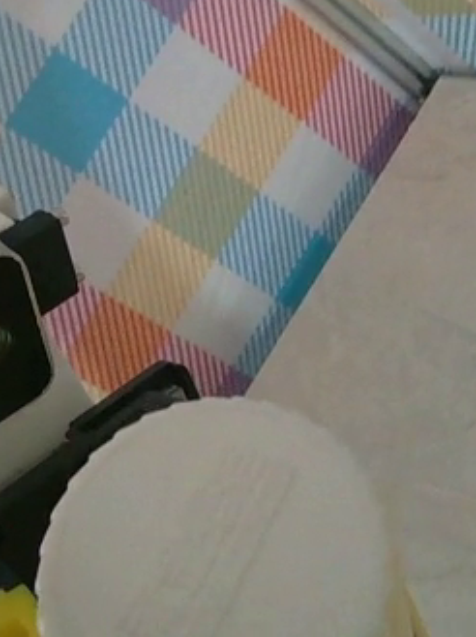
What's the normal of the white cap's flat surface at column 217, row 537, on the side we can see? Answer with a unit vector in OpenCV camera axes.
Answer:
[-0.14, -0.64, -0.75]
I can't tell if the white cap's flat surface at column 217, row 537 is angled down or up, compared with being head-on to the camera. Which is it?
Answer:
up
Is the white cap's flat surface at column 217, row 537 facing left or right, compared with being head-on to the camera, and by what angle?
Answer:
left by 10 degrees
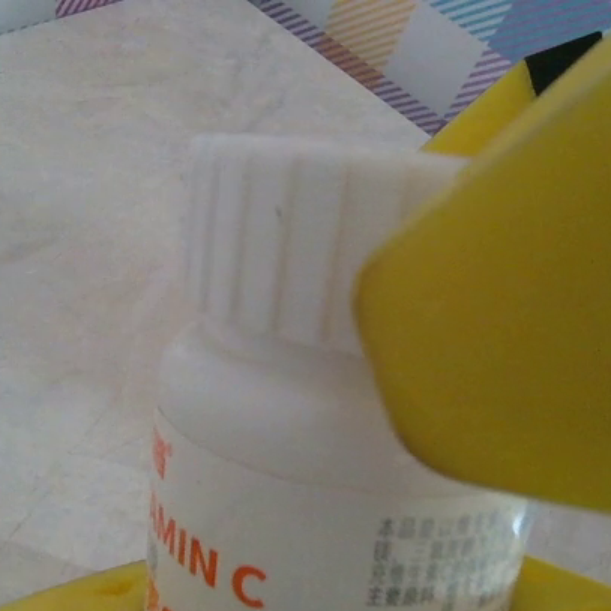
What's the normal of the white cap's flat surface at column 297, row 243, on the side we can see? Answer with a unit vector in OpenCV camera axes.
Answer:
[-0.55, 0.17, -0.82]
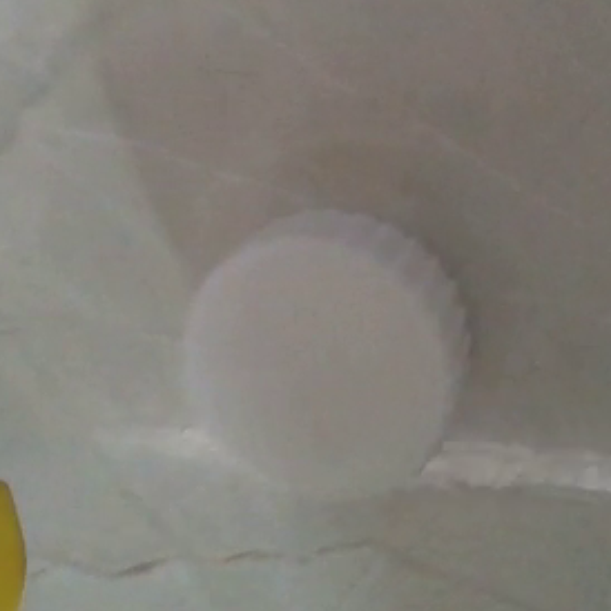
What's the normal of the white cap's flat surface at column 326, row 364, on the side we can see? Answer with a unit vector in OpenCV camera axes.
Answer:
[-0.32, 0.30, -0.90]
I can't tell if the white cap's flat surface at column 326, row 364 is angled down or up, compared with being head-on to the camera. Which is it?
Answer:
down
